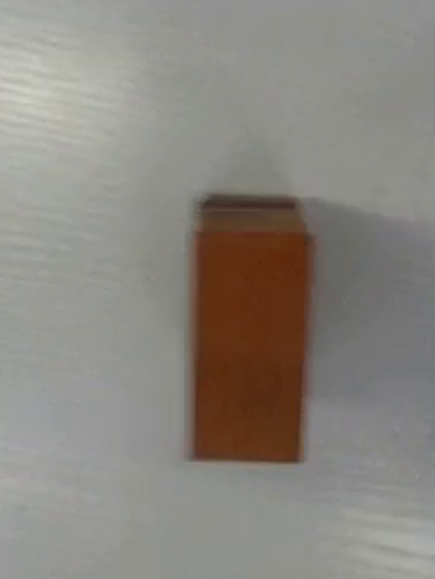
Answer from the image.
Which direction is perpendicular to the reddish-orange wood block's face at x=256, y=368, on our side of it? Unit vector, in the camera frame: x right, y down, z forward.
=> (-0.02, 0.19, -0.98)
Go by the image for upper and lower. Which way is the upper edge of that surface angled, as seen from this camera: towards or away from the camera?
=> towards
